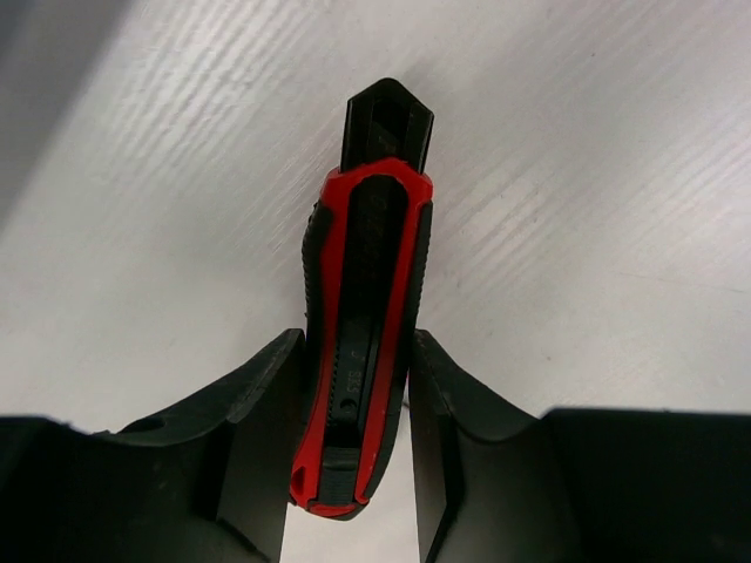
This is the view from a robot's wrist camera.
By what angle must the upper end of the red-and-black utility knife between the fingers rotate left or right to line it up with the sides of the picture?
turn it left by 5°

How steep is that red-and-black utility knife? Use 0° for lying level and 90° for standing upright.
8°

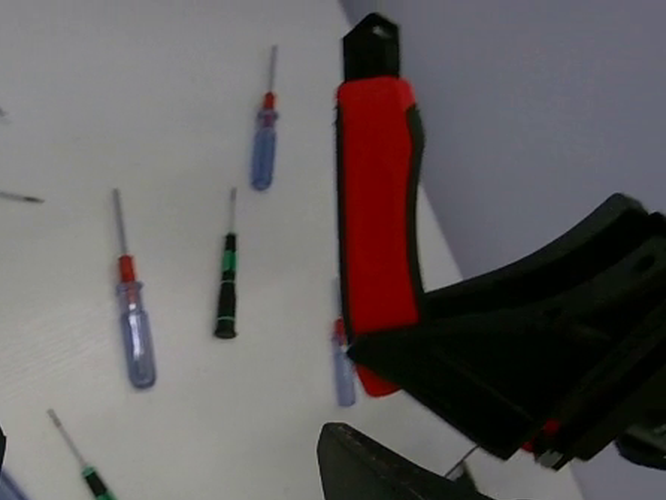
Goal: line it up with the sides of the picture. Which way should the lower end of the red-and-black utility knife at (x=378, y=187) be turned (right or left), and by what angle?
turn it left by 2°

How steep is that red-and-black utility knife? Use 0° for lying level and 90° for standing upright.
28°

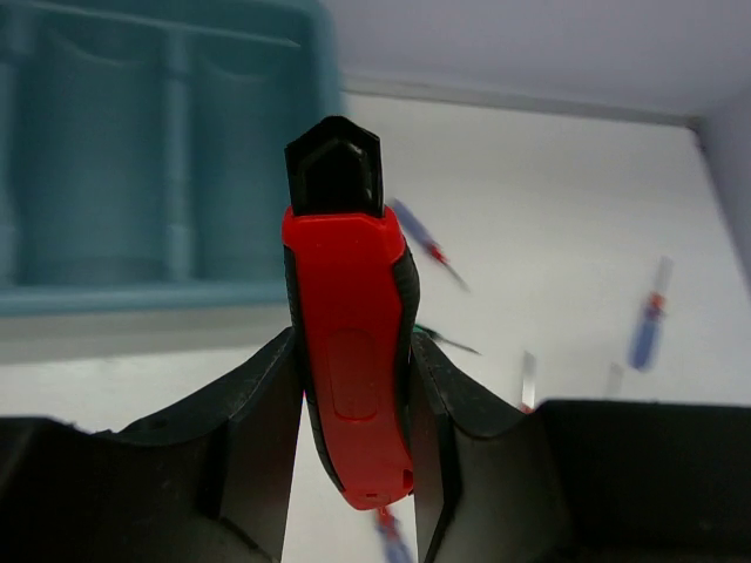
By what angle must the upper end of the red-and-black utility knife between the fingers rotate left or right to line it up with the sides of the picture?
turn it right by 4°

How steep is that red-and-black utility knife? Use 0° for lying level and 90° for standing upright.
47°

